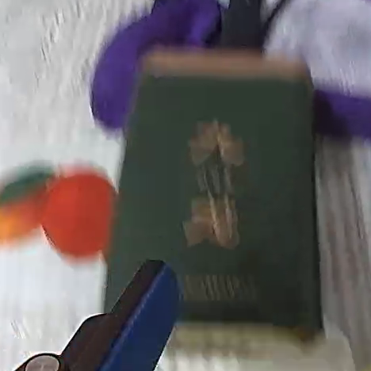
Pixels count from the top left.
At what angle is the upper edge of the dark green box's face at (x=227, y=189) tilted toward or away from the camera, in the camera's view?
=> Away by 27 deg
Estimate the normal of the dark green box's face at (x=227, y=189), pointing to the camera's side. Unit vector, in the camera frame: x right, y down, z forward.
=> (-0.08, -0.45, -0.89)
